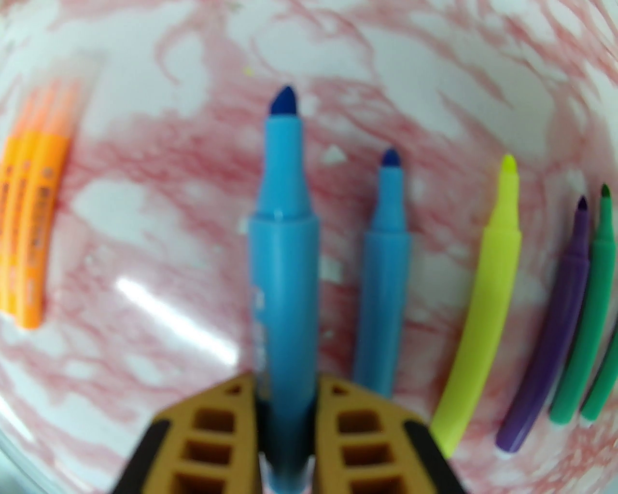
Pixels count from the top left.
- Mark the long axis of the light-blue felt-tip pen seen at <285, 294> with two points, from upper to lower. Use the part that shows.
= <281, 86> and <290, 493>
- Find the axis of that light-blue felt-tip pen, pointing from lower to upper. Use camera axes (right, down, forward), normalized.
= x=-0.01, y=-0.98, z=-0.19
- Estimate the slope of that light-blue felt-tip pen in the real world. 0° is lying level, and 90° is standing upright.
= 5°.
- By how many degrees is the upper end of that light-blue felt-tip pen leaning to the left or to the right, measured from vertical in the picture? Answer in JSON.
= {"direction": "left", "degrees": 1}
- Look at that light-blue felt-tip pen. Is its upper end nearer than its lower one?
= Yes.
